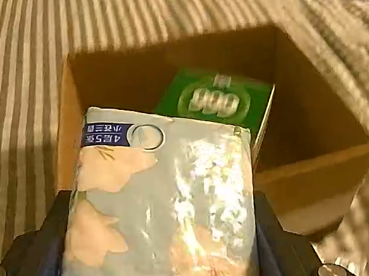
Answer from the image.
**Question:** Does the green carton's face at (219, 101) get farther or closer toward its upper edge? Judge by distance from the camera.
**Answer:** Farther

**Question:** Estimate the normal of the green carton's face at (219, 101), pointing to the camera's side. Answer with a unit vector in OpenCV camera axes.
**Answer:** x=-0.04, y=-0.70, z=-0.71

